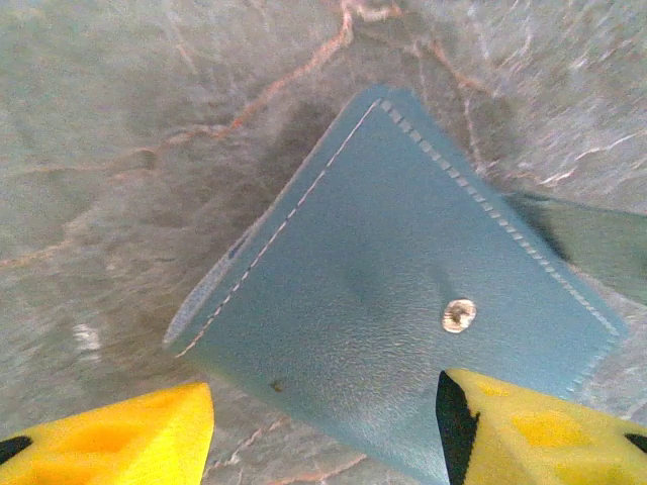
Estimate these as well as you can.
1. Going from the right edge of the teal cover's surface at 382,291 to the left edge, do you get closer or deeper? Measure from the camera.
Closer
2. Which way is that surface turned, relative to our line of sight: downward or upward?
Downward
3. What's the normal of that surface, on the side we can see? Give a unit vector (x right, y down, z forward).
x=0.27, y=0.29, z=-0.92
